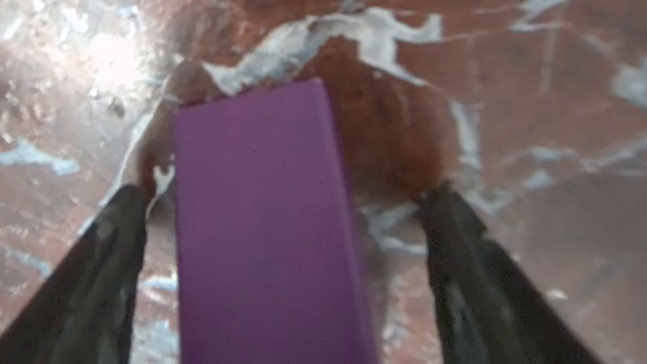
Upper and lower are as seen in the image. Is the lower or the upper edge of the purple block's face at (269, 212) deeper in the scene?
upper

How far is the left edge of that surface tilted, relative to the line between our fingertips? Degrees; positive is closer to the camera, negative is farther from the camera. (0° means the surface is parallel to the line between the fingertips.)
-12

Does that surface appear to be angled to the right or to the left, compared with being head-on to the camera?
left

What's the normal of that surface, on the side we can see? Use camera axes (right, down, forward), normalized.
(-0.13, -0.22, -0.97)

